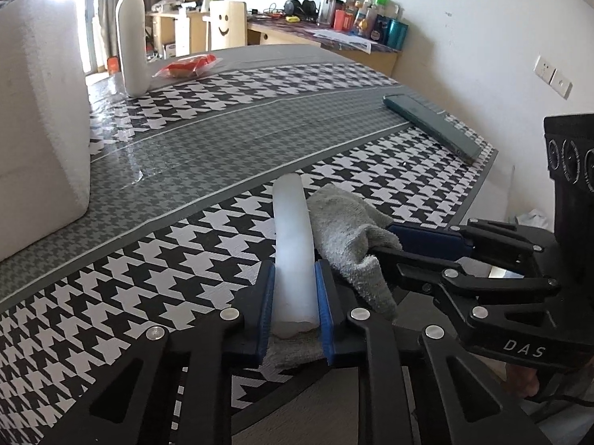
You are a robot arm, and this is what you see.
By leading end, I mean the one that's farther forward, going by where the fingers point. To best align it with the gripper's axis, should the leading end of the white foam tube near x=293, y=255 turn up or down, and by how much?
turn it 26 deg down
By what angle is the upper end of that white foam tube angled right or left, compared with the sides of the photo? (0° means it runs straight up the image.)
5 deg left
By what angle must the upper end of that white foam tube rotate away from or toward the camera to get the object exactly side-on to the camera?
turn it 42 deg toward the camera
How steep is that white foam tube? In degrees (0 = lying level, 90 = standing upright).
8 deg
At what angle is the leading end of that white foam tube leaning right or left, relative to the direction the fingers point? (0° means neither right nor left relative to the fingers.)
4 deg left
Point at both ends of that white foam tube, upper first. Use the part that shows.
x=287, y=173 and x=300, y=337
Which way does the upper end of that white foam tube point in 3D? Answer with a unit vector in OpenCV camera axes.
[-0.07, -0.71, 0.70]
